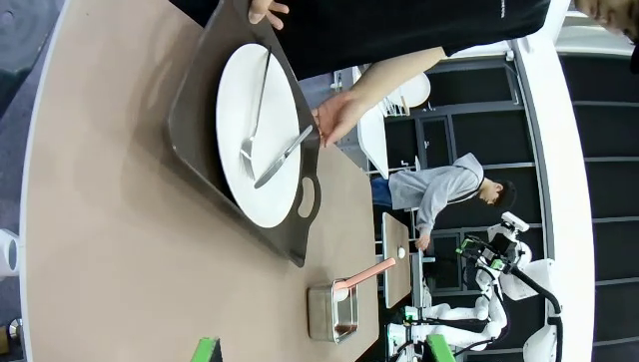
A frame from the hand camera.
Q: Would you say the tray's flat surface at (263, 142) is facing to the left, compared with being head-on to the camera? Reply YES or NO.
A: NO
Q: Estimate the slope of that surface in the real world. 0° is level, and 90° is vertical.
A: 2 deg
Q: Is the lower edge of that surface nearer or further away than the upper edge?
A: Nearer
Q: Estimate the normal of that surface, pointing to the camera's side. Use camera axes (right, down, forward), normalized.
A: (0.93, -0.08, -0.35)
